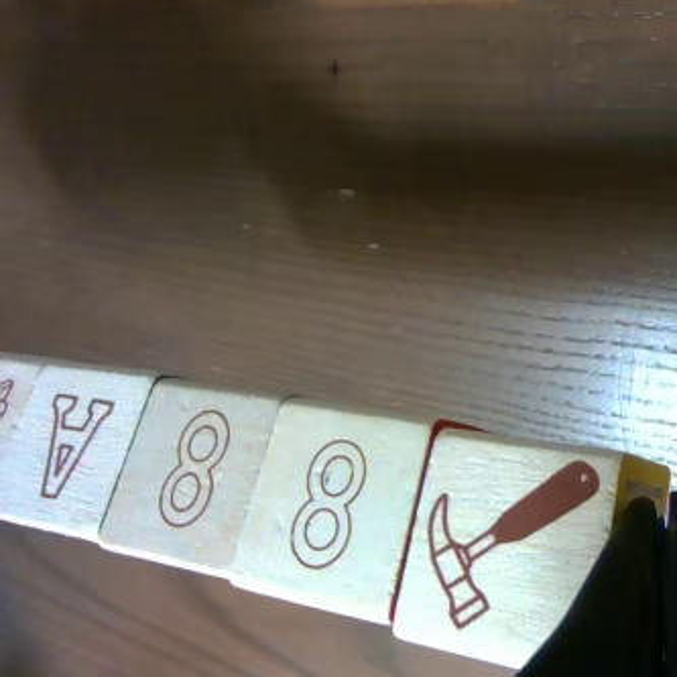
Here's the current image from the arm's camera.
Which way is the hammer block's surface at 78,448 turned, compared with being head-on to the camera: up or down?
Up

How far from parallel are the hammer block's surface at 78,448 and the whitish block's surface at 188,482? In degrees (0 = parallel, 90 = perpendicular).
3°

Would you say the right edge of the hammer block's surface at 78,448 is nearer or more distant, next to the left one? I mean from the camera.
Nearer

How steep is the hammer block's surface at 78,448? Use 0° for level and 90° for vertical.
31°

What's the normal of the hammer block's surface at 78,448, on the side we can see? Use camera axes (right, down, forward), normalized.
[-0.67, -0.24, -0.70]

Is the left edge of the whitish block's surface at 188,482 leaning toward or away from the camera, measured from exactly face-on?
Away from the camera

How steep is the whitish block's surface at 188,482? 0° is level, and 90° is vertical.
32°

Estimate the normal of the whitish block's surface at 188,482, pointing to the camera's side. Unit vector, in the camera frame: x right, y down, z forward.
[-0.63, -0.25, -0.73]

